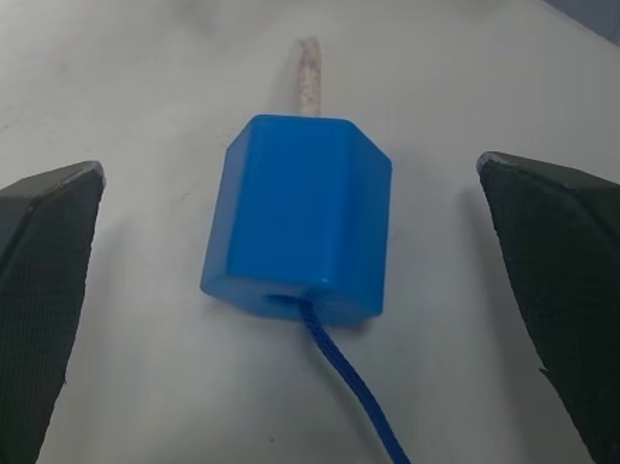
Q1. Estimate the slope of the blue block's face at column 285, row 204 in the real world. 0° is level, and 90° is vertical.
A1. 2°

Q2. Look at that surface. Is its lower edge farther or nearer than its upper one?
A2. nearer

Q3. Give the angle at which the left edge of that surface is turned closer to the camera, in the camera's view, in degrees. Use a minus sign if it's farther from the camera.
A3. -6

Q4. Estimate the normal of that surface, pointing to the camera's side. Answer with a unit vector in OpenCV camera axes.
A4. (-0.05, -0.39, -0.92)

